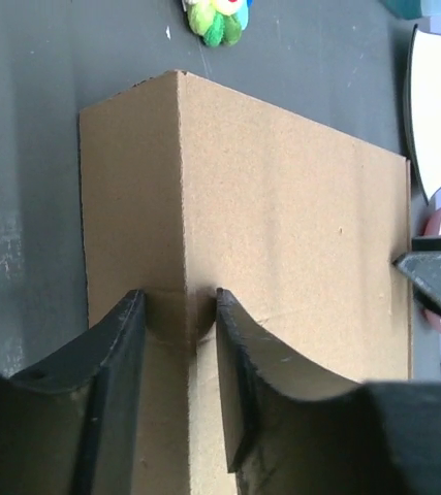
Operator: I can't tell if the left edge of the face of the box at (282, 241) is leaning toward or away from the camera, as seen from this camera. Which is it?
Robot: Toward
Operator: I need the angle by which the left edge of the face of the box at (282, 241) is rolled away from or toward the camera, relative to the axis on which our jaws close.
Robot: Toward by 47 degrees
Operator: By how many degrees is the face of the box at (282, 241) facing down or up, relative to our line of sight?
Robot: Up by 1 degree
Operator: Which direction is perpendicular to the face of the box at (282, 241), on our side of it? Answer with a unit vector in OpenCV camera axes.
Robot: x=0.79, y=0.00, z=-0.61
